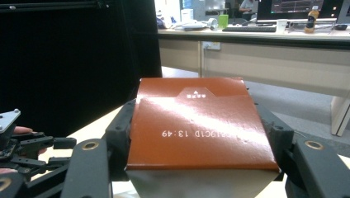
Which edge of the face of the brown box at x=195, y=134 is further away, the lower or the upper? the upper edge
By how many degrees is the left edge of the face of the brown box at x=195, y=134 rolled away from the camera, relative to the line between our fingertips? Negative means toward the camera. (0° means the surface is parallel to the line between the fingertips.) 1
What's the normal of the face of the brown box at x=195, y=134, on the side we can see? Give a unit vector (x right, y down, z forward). (-0.01, -0.71, -0.70)
